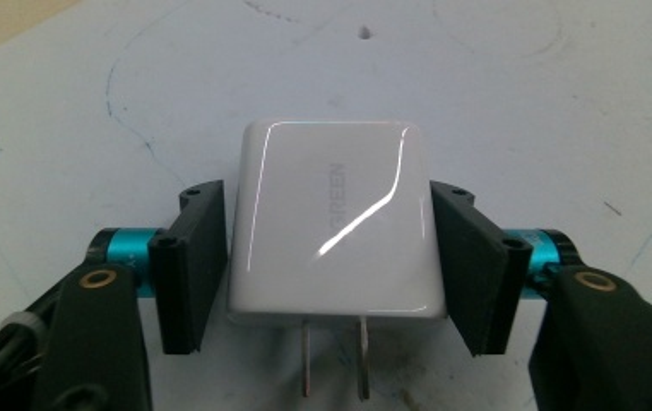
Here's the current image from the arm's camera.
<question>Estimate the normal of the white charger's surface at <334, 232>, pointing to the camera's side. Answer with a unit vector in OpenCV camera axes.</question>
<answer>(0.09, -0.35, -0.93)</answer>
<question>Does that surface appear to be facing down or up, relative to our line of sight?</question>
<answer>up</answer>
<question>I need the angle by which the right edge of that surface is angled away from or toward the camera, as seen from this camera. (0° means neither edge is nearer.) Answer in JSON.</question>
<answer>{"direction": "away", "degrees": 6}</answer>
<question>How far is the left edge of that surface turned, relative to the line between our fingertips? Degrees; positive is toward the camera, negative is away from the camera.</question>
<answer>0</answer>
